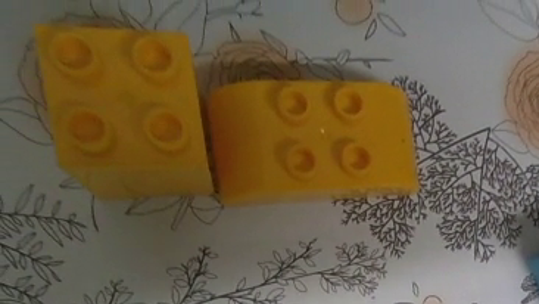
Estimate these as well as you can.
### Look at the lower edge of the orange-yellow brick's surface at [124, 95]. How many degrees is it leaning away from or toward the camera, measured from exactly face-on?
17° toward

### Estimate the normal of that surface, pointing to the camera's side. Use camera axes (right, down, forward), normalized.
x=0.06, y=-0.23, z=-0.97

